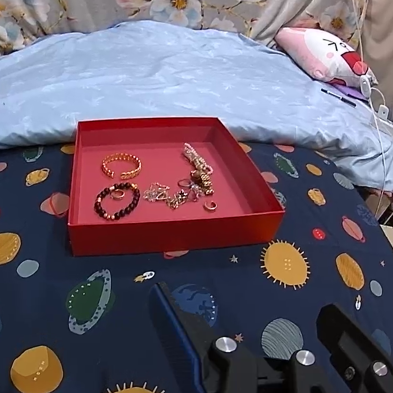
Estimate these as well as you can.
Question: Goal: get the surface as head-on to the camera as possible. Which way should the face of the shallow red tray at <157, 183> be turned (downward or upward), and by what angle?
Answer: Turn it down by 52°

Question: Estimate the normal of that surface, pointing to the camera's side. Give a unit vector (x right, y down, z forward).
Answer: [0.17, -0.75, -0.63]

